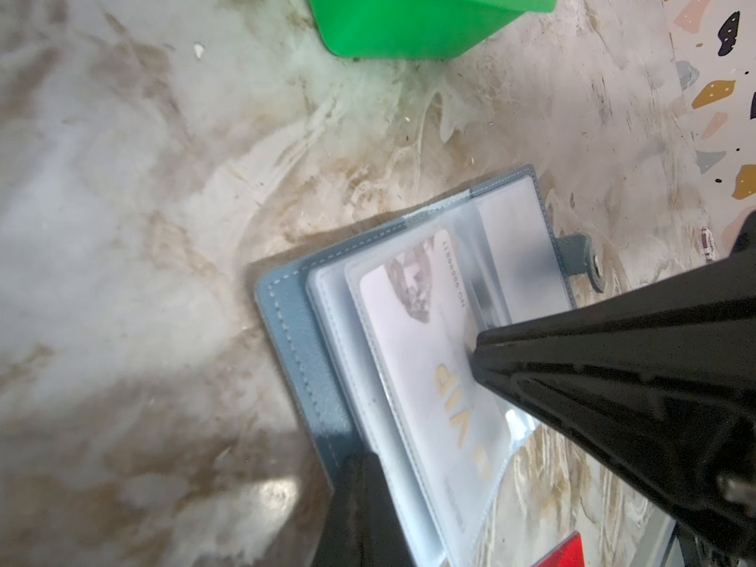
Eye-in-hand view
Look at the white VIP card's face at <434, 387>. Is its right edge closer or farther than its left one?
farther
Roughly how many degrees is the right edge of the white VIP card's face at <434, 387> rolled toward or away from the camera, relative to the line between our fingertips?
38° away
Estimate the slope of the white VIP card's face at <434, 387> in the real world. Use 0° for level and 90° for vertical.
4°
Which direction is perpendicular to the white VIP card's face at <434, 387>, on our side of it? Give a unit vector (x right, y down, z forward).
x=0.65, y=-0.13, z=-0.75
